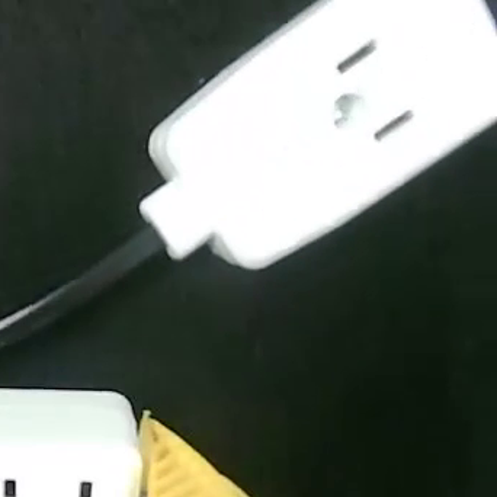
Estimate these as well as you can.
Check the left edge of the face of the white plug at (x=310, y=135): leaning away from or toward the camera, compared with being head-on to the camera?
toward
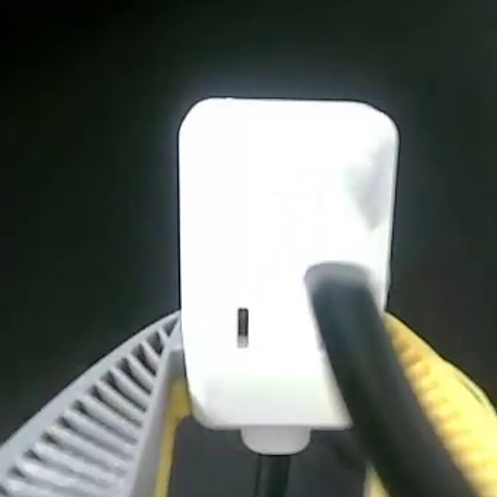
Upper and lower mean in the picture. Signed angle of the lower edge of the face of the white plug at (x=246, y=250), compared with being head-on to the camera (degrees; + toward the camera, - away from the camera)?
-10
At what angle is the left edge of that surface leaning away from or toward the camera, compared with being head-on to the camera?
away by 12°
